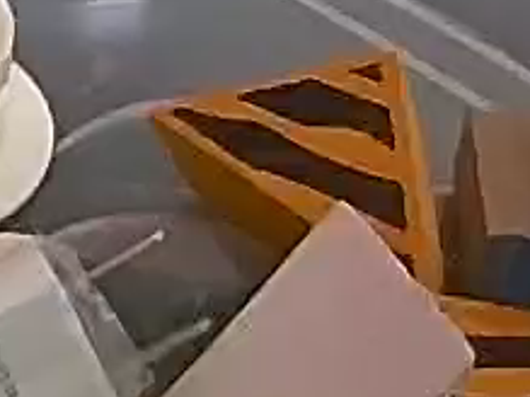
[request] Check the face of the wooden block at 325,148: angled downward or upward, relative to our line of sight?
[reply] Upward
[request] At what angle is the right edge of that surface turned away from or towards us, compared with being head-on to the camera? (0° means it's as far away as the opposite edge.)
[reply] Towards us by 13°
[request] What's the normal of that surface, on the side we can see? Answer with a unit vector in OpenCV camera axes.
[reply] x=-0.23, y=-0.41, z=-0.88
